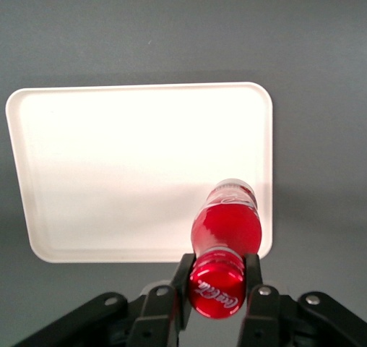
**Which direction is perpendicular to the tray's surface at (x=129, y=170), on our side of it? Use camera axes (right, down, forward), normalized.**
[-0.19, 0.19, -0.96]

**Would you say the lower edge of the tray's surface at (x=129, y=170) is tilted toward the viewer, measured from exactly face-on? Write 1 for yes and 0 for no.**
0

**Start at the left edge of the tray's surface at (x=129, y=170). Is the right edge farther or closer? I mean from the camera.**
closer

